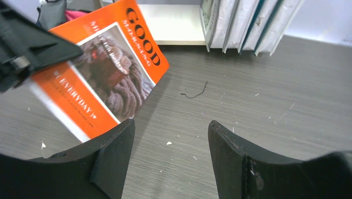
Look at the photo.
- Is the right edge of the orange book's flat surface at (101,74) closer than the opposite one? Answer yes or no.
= No.
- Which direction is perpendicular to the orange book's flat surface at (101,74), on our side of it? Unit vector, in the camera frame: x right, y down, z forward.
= x=0.83, y=-0.18, z=-0.53
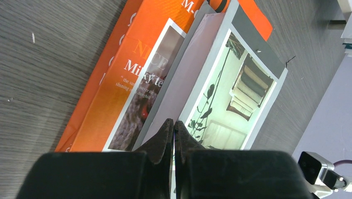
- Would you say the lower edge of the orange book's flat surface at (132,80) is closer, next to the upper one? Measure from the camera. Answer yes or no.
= No.
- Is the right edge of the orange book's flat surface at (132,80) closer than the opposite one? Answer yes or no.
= No.
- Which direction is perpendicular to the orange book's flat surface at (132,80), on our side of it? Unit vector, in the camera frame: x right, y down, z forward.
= x=0.62, y=0.34, z=-0.71
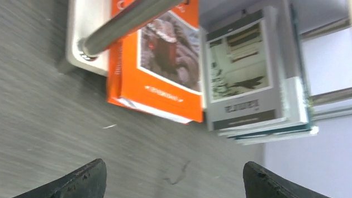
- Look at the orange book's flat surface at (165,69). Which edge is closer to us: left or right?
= Left.
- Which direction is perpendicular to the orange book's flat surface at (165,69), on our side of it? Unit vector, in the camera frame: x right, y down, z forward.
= x=0.75, y=-0.24, z=-0.61
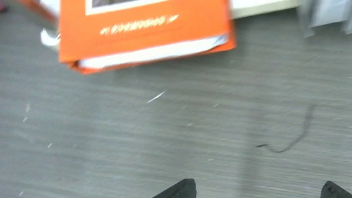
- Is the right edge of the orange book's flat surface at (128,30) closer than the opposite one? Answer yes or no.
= Yes.
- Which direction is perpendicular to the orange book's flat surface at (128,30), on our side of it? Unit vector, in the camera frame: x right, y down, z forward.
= x=-0.40, y=-0.30, z=-0.86
